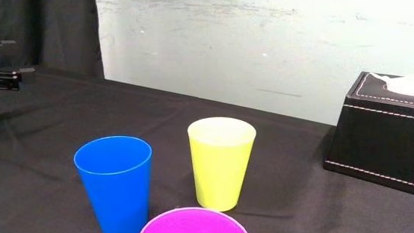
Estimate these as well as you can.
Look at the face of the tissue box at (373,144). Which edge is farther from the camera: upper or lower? The lower edge
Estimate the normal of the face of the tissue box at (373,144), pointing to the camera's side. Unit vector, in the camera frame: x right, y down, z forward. [-0.50, 0.32, -0.80]
